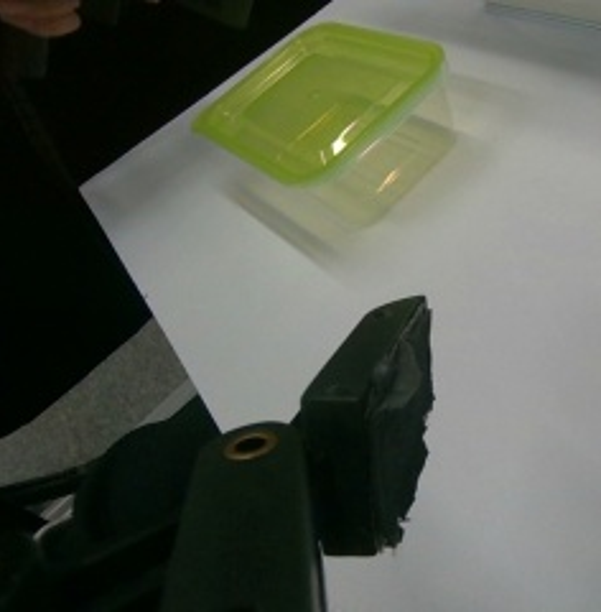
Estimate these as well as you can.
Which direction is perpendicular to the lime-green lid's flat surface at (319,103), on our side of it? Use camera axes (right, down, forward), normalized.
x=-0.59, y=-0.52, z=-0.61

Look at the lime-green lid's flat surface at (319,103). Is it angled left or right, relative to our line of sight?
left

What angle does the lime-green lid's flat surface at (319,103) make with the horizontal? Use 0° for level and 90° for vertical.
1 deg

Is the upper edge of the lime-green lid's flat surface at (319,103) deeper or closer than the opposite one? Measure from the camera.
deeper

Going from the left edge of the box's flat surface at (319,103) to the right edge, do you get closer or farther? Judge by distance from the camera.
closer

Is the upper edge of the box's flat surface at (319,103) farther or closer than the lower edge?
farther

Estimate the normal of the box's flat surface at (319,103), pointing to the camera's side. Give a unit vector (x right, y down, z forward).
x=-0.59, y=-0.52, z=-0.61

